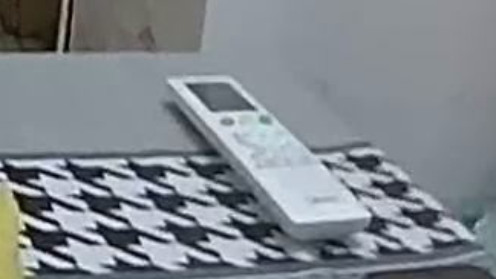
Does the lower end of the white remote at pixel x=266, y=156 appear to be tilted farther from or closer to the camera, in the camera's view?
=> Closer
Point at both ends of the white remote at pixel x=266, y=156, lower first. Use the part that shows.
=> x=351, y=244 and x=178, y=69
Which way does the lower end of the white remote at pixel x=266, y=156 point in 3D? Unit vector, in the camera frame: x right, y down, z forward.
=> [0.44, 0.42, -0.79]
